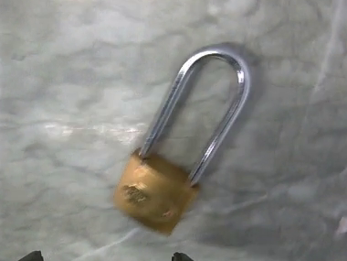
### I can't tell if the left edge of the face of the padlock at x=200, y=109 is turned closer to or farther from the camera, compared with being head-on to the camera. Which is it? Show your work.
Normal (right, down, forward): x=-0.29, y=0.33, z=-0.90
Result: Farther from the camera.

